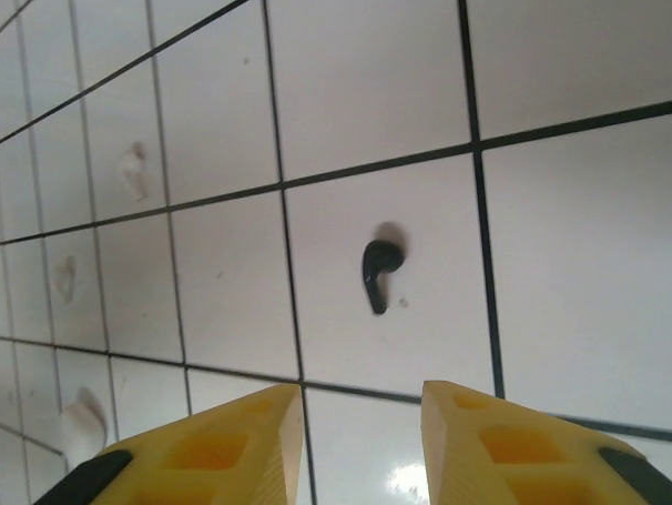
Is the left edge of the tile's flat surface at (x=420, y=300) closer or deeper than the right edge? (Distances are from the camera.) Deeper
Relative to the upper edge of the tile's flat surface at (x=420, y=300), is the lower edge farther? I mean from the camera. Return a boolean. True
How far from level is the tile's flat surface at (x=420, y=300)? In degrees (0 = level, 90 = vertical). 0°
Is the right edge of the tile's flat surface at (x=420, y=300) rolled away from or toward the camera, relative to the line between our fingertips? Toward the camera
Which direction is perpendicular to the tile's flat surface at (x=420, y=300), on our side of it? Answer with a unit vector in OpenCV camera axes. [-0.60, 0.08, -0.80]
